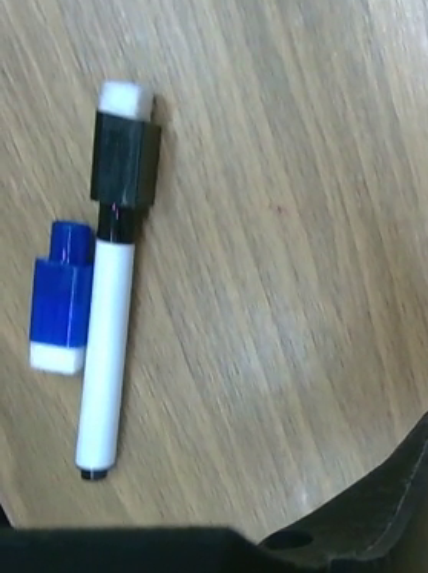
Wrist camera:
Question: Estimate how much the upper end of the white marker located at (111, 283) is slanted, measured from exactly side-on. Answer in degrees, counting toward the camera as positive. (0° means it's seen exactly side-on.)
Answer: 15

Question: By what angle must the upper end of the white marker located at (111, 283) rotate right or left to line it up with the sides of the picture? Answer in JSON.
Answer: {"turn": "left", "degrees": 5}

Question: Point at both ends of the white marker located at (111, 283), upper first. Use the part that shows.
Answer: (129, 83) and (95, 480)

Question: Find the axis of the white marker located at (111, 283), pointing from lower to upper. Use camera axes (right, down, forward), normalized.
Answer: (0.13, -0.97, -0.22)

